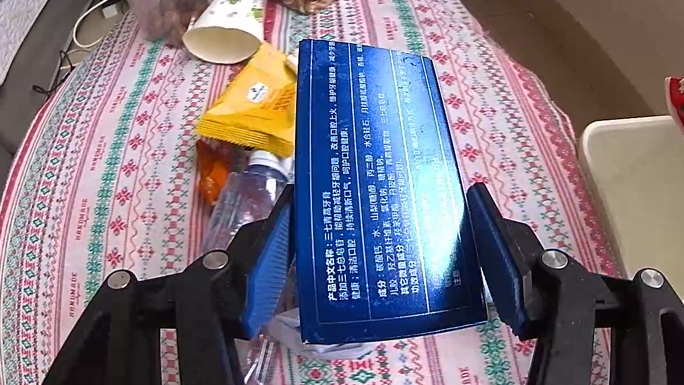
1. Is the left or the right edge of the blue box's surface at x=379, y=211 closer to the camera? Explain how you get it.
Normal (right, down, forward): x=0.07, y=-0.37, z=-0.93
Result: left
